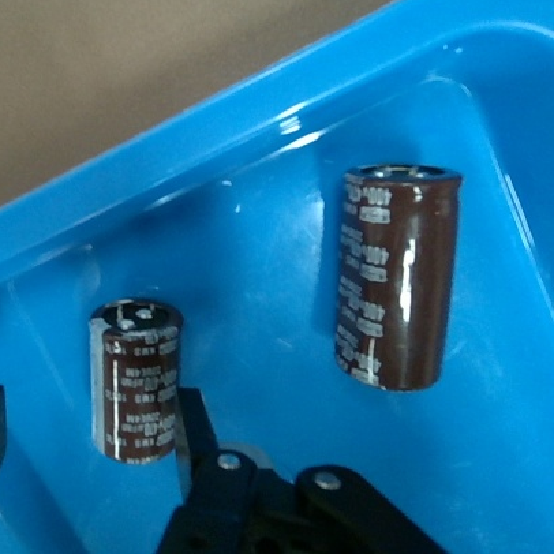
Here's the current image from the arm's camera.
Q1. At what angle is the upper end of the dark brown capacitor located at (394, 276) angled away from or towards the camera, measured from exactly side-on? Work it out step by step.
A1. Ends: upper (402, 165); lower (385, 389)
Axis, lower to upper (right, down, forward): x=0.02, y=-0.93, z=-0.36
Result: 21° towards the camera.

